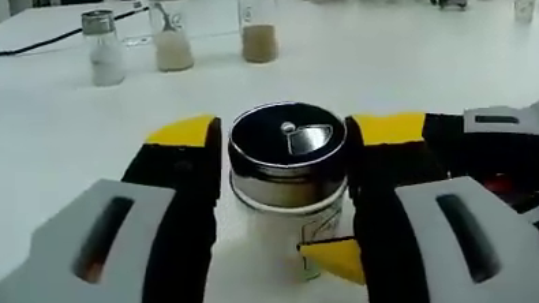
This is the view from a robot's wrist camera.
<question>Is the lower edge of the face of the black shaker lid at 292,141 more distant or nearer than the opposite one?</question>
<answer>Nearer</answer>
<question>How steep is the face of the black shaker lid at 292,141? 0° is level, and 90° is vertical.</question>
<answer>4 degrees</answer>
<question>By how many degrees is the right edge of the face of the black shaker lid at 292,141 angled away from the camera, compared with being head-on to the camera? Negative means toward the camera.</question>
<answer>-3</answer>
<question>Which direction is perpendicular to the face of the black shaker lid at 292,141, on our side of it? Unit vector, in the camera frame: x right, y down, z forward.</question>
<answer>[-0.07, -0.73, -0.68]</answer>
